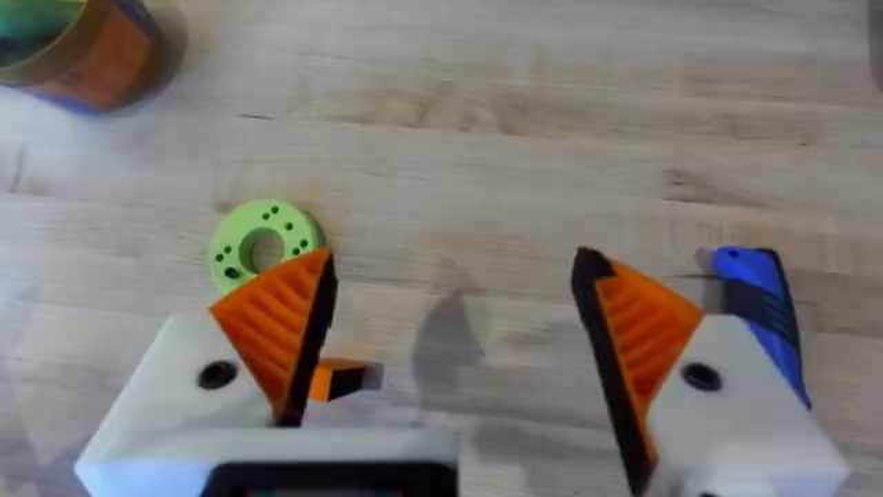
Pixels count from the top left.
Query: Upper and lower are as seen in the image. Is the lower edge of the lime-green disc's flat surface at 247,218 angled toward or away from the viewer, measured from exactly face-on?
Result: toward the viewer
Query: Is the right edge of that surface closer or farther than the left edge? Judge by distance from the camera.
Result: closer
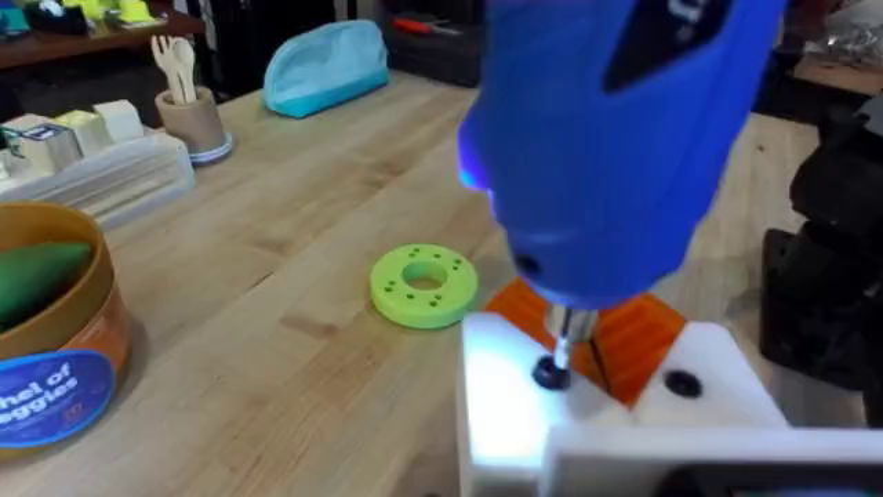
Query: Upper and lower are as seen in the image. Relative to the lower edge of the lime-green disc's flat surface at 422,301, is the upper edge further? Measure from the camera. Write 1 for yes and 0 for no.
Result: 1
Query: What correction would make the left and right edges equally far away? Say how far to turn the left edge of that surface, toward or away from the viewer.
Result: turn it away from the viewer by 4 deg
